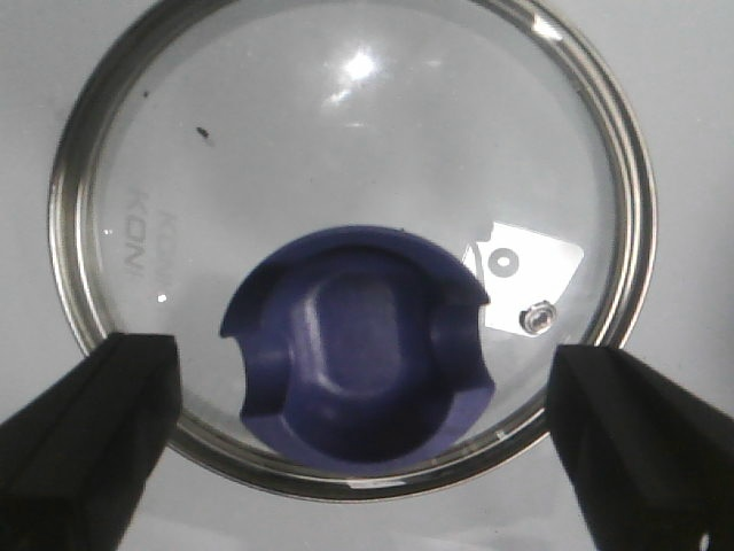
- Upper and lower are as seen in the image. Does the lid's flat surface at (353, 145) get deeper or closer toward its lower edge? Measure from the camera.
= Deeper.
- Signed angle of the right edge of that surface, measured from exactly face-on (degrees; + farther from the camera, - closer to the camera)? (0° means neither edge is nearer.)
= 1
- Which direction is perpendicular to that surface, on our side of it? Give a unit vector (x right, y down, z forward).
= x=0.04, y=0.42, z=-0.91
